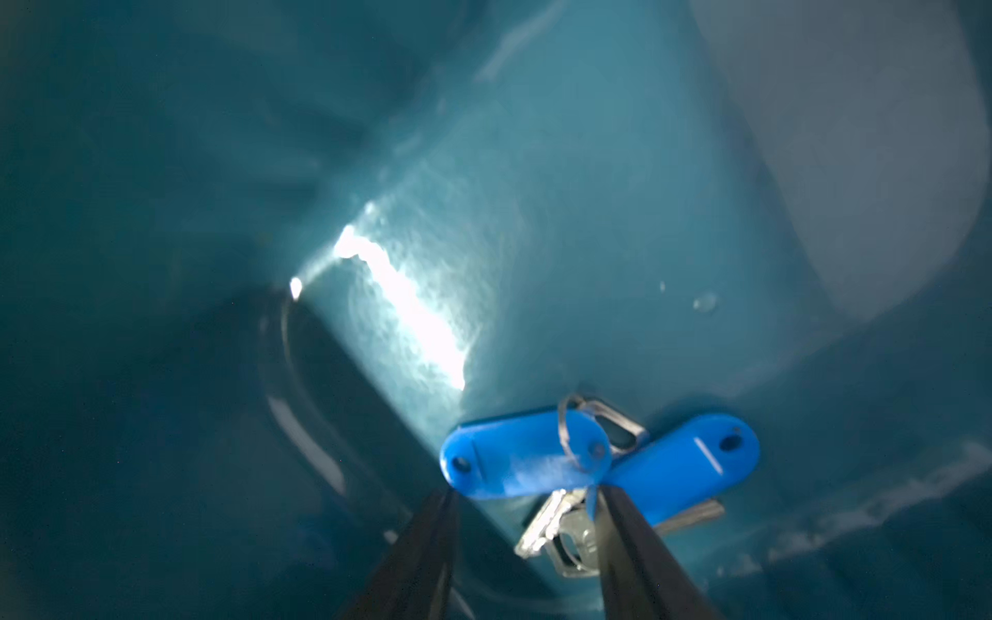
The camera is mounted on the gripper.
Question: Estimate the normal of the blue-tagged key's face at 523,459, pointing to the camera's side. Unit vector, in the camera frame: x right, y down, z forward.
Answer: [-0.12, 0.13, -0.98]

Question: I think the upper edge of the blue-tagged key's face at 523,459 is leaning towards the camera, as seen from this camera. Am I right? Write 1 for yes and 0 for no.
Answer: 1

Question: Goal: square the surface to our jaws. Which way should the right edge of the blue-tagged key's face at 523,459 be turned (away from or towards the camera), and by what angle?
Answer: turn it away from the camera by 4 degrees

